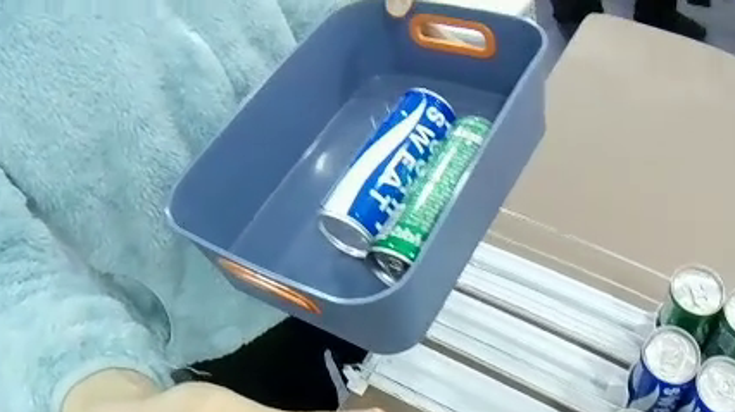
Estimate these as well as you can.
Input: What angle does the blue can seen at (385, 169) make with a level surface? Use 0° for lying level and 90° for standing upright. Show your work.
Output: Ends: upper (439, 96); lower (331, 244)
Axis, lower to upper (right, down, forward): x=0.51, y=-0.74, z=0.44
Up: x=-0.23, y=-0.61, z=-0.76
Result: 0 degrees
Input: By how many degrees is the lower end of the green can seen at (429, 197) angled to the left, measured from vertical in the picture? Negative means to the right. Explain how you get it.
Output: Ends: lower (378, 278); upper (481, 115)
Result: 32
